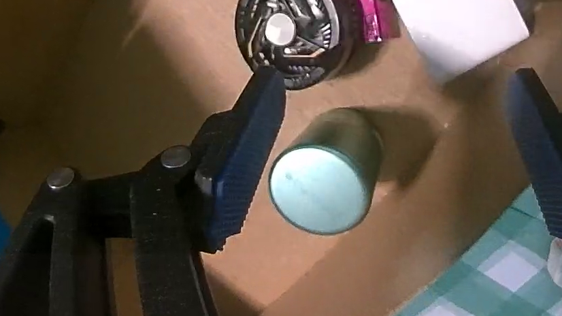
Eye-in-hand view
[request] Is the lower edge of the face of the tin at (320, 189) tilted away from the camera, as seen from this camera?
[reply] yes
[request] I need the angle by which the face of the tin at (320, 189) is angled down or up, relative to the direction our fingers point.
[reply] 20 degrees up
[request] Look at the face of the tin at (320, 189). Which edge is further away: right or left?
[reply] the left edge
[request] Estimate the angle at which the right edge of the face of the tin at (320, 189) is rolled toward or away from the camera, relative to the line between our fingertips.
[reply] 3 degrees toward the camera
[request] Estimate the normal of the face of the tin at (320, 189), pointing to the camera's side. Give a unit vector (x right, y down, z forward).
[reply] [-0.31, 0.34, -0.89]
